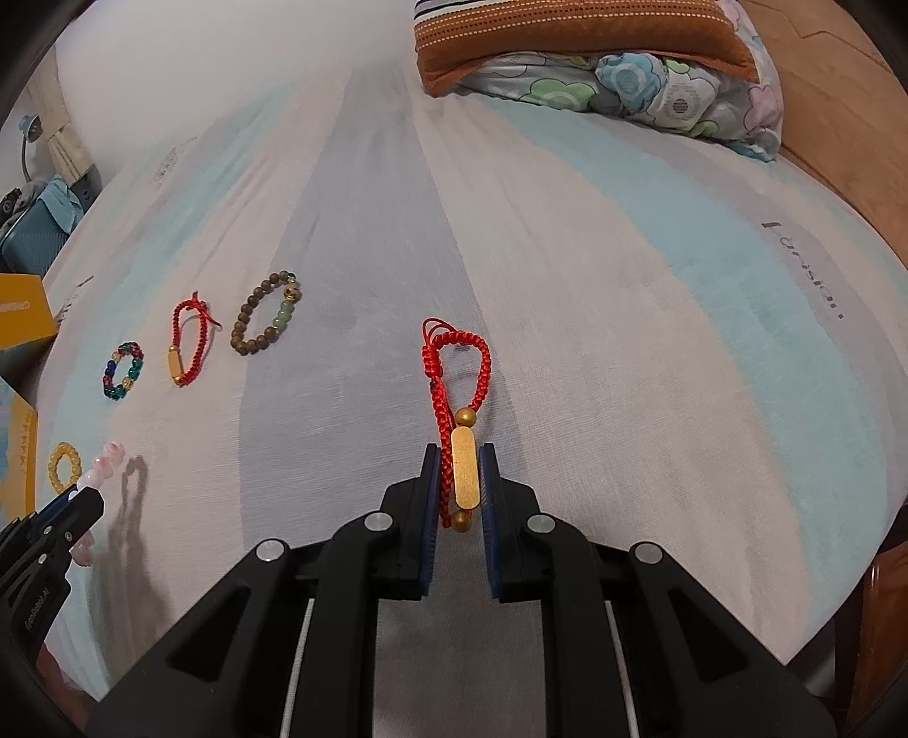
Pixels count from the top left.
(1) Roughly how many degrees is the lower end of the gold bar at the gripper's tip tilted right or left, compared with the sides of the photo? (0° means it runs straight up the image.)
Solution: 3 deg right
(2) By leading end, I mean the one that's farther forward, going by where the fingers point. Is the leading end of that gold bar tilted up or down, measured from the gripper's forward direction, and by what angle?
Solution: 38 deg up
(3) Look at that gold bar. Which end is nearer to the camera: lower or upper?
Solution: Lower
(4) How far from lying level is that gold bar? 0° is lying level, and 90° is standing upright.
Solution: 4 deg
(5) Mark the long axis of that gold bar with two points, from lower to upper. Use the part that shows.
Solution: (x=467, y=509) and (x=462, y=425)
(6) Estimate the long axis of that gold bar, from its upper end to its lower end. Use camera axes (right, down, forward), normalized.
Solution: (0.04, 0.80, -0.60)
